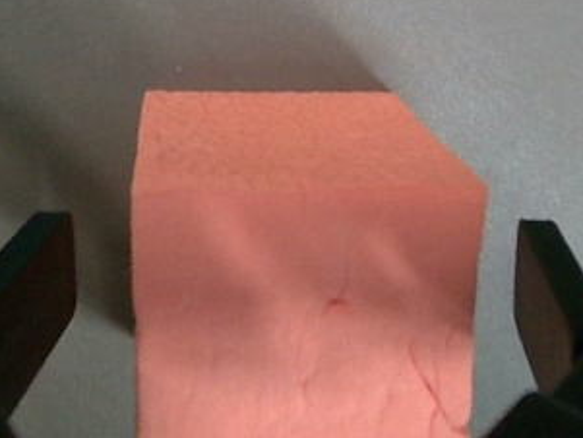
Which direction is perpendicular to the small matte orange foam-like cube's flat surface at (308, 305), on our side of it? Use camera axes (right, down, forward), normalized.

(0.11, 0.39, -0.91)

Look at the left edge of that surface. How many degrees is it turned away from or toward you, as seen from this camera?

toward by 9°

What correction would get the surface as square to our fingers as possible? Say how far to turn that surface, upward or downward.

turn it up by 1°

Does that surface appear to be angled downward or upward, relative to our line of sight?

down

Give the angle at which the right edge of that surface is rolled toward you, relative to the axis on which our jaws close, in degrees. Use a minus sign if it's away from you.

-10

